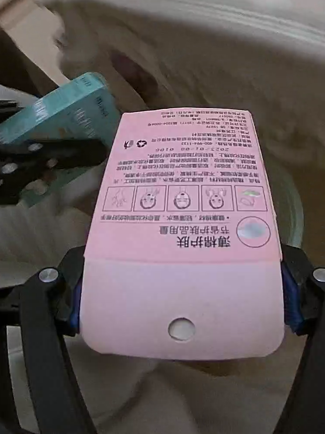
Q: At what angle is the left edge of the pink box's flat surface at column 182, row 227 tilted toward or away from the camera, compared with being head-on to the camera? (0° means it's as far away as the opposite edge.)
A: away from the camera by 3 degrees
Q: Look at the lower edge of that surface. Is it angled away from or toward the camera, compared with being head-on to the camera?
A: toward the camera
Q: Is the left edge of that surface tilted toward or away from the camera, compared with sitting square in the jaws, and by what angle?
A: away from the camera by 2 degrees
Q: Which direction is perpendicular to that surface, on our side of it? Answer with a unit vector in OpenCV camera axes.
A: x=-0.10, y=-0.49, z=-0.87
